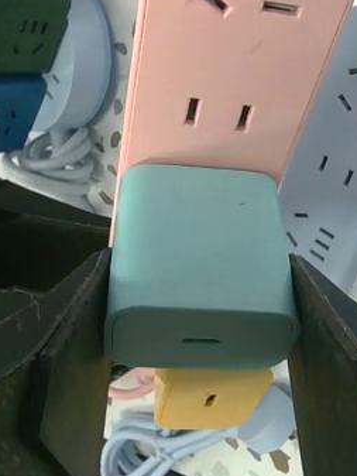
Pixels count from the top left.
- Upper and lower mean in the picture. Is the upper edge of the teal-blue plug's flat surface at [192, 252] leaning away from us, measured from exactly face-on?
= yes
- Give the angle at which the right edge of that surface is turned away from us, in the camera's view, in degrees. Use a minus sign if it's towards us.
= 8
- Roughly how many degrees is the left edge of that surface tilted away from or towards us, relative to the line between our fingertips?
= 7 degrees towards us
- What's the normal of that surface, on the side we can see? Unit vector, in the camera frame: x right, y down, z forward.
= (0.09, -0.61, -0.79)
